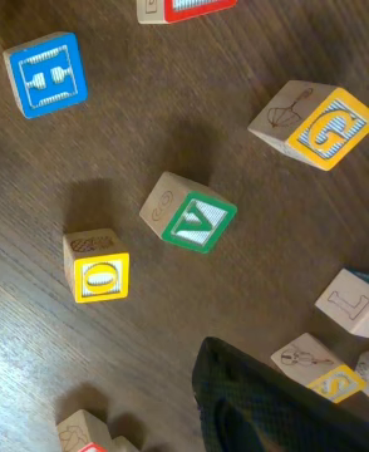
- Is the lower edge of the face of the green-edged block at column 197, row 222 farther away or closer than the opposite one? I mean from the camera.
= farther away
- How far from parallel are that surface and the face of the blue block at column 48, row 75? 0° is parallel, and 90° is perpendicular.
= 1°
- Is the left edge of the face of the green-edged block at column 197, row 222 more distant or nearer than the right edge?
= nearer
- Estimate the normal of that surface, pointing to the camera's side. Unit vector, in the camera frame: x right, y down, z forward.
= x=0.43, y=0.44, z=-0.79
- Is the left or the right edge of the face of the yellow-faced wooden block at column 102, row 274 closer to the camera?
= the left edge
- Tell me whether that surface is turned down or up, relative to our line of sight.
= down
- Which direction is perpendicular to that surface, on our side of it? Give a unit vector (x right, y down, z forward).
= x=0.43, y=0.45, z=-0.78
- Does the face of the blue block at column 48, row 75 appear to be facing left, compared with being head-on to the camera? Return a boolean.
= false
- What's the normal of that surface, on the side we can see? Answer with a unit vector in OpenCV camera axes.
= x=0.42, y=0.42, z=-0.80
